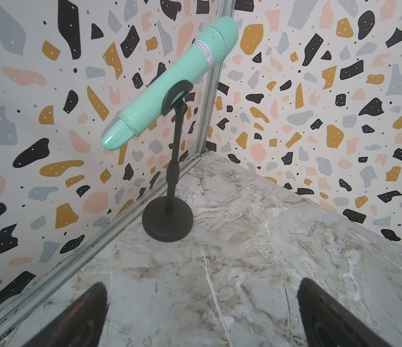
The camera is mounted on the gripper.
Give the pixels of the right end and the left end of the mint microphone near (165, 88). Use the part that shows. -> (234, 21) and (103, 148)
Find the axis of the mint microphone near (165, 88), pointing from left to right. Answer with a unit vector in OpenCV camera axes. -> x=0.67, y=-0.71, z=0.19
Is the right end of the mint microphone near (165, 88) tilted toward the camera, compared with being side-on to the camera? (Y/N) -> N
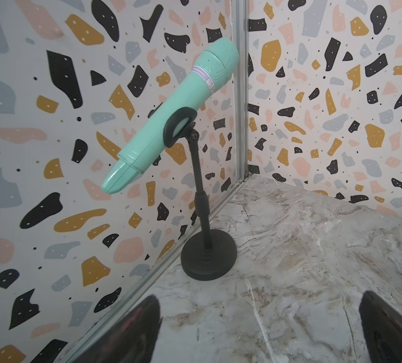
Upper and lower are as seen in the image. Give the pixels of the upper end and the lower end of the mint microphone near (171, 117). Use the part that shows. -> (233, 44) and (106, 193)
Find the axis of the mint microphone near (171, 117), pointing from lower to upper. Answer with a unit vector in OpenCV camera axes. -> x=0.61, y=-0.79, z=0.08
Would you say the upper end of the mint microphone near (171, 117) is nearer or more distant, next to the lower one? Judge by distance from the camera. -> More distant.
